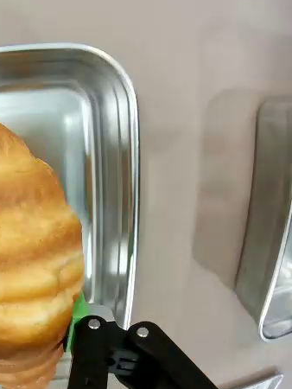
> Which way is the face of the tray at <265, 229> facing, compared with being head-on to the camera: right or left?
left
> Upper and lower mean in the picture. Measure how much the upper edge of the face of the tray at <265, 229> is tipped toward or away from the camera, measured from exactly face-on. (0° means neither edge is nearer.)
3° toward the camera
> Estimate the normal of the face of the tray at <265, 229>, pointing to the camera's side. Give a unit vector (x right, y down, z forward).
[-0.98, 0.01, -0.21]
